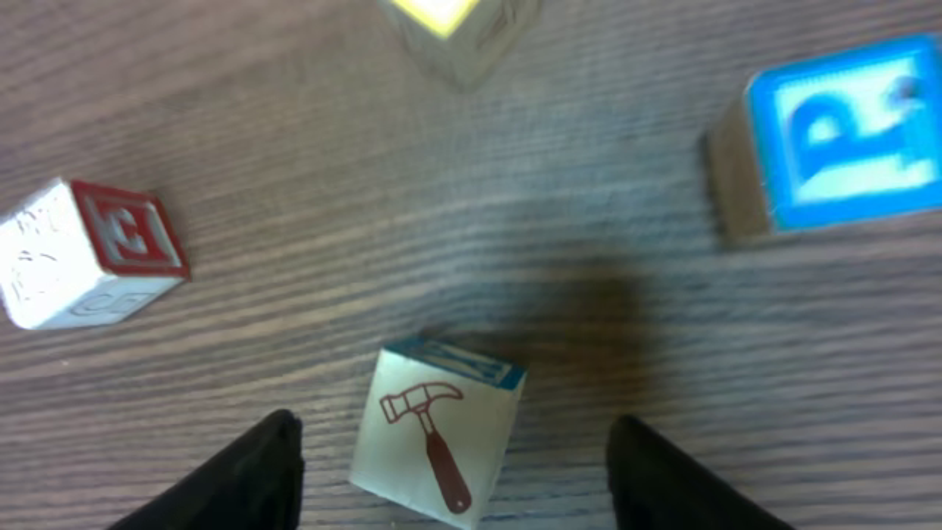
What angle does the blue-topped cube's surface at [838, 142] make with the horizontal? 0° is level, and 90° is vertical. 3°
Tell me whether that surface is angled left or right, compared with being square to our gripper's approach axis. left
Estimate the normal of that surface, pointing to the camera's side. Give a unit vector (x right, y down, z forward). [-0.26, -0.03, -0.96]
